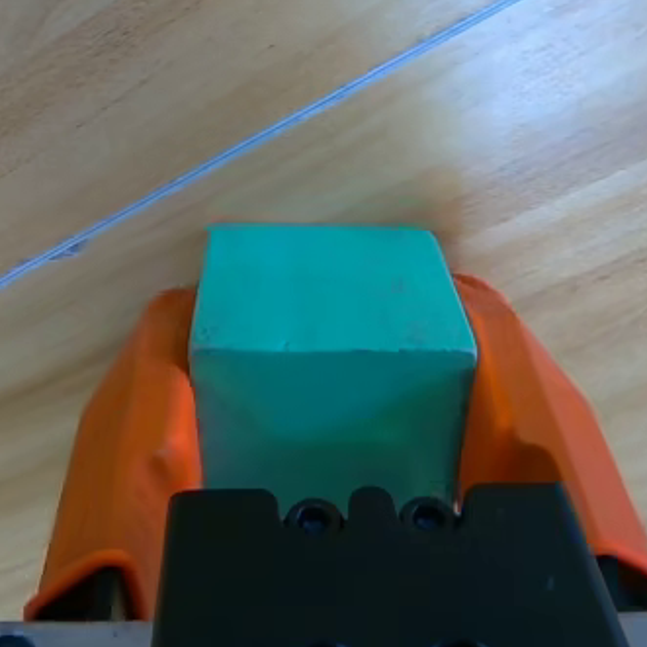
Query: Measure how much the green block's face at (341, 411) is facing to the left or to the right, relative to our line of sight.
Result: 6° to the right
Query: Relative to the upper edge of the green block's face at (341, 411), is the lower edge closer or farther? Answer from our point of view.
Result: farther
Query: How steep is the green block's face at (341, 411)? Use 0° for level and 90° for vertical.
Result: 2°
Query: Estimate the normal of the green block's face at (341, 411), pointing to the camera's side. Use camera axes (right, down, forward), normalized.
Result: [0.06, 0.56, -0.83]
